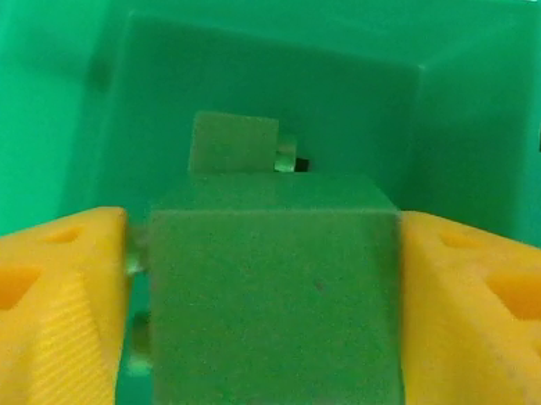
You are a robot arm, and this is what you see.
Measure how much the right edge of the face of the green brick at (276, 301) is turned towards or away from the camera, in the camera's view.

6° away from the camera.

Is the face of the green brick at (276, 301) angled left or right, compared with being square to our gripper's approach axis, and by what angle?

5° right.

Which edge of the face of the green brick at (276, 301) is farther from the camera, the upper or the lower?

The lower edge.

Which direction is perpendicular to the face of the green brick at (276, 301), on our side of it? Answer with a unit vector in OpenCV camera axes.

x=0.09, y=0.14, z=-0.99

